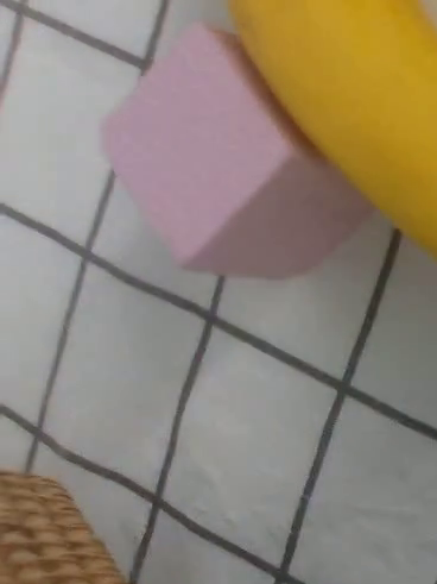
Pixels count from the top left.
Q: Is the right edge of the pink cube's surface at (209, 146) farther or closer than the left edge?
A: Closer
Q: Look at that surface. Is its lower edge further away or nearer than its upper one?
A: Nearer
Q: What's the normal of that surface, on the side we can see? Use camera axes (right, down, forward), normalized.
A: (-0.67, -0.11, -0.73)
